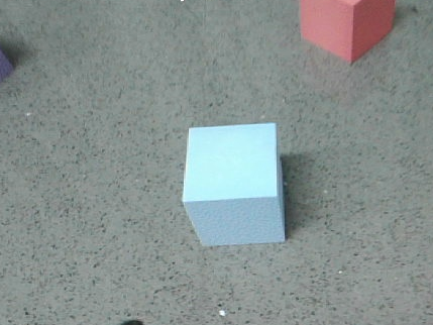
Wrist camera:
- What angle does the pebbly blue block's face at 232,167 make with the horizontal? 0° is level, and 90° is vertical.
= 1 degree
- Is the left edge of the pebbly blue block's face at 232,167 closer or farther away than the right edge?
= Farther away
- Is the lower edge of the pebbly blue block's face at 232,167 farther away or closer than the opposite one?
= Closer
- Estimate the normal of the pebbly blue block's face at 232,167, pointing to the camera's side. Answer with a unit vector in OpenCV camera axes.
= x=-0.18, y=-0.62, z=-0.76
